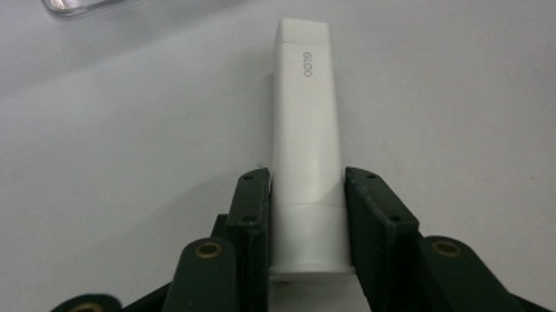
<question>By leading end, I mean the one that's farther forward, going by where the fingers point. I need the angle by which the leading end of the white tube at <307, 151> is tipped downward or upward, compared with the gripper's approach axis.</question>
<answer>50 degrees upward</answer>
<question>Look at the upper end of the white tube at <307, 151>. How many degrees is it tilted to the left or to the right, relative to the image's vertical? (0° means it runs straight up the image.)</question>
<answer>2 degrees to the left</answer>
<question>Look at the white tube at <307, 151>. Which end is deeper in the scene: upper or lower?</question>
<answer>the upper end</answer>
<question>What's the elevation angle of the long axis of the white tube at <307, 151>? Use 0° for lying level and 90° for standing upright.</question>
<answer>2 degrees</answer>
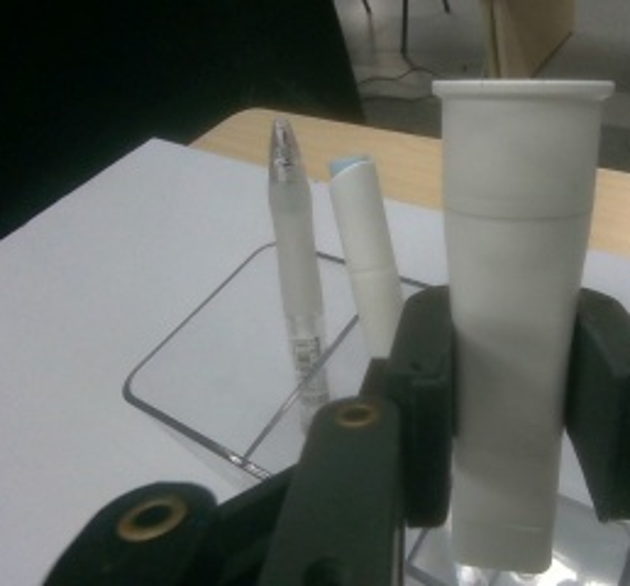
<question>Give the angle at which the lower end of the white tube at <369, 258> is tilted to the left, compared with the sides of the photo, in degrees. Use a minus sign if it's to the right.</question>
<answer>-11</answer>
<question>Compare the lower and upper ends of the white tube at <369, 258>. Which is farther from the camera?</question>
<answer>the lower end</answer>
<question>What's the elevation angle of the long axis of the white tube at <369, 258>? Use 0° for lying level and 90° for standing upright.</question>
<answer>59 degrees</answer>
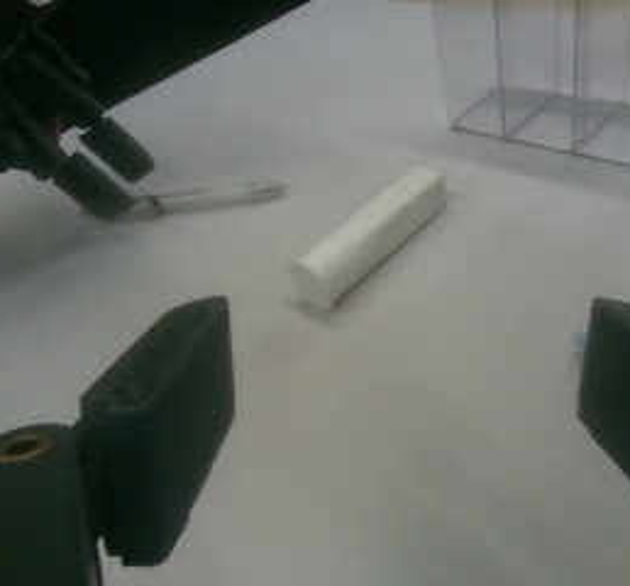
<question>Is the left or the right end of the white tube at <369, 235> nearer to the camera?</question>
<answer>the left end</answer>
